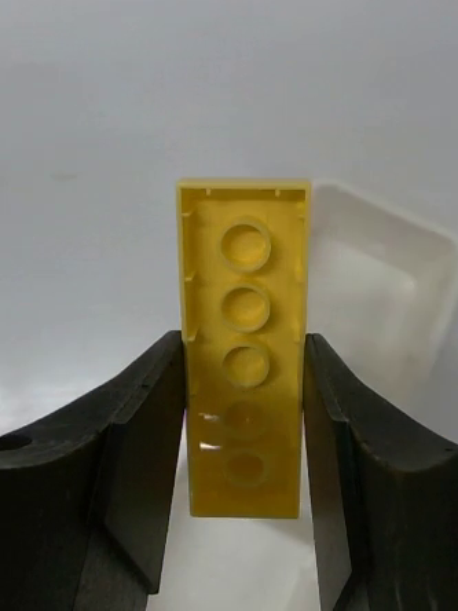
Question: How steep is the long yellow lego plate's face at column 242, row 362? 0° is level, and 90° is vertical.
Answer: 29°

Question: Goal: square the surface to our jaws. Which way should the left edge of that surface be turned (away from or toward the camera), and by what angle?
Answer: turn it away from the camera by 3°

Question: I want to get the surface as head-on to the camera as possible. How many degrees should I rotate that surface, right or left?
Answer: 0°

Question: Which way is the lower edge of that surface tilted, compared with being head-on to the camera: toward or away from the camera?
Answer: away from the camera

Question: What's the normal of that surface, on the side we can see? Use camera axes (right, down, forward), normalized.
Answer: (-0.03, 0.31, -0.95)

